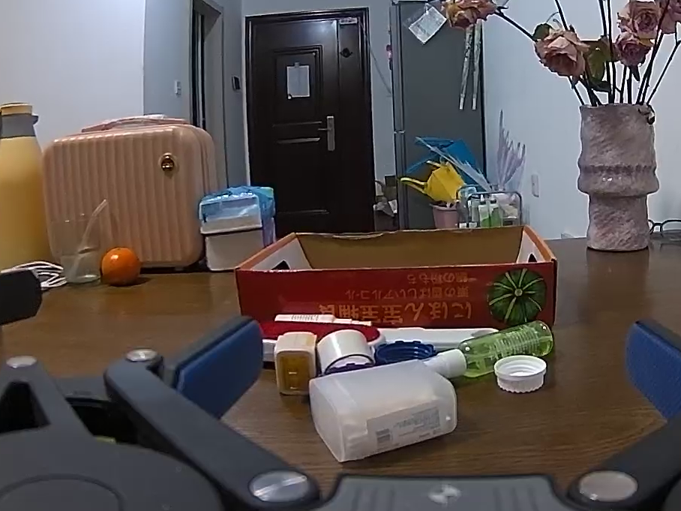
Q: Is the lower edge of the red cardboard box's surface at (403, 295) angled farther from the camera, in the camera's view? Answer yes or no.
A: yes
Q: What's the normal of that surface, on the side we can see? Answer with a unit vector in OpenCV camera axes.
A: x=-0.20, y=0.24, z=-0.95
